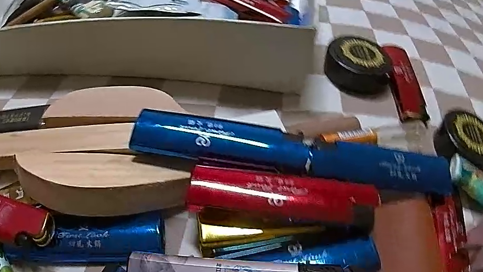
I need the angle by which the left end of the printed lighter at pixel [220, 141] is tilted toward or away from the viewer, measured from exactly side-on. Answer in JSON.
{"direction": "away", "degrees": 4}
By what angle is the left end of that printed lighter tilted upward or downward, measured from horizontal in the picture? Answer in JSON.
{"direction": "up", "degrees": 8}
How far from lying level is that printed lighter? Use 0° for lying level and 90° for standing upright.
3 degrees
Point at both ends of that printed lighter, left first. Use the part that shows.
[131, 129] and [309, 155]
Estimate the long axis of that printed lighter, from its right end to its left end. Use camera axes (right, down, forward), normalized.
(-0.99, -0.15, 0.01)
